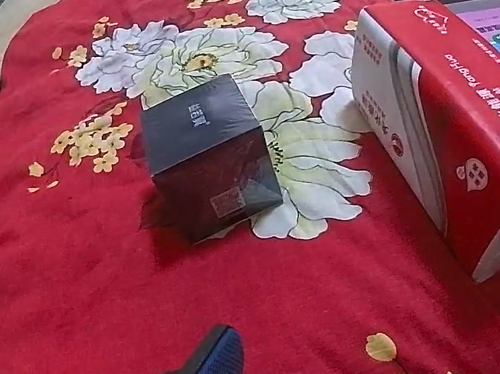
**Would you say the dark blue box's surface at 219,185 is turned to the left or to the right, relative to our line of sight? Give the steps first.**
Normal (right, down, forward): x=0.32, y=0.62, z=-0.72
Result: To the right.

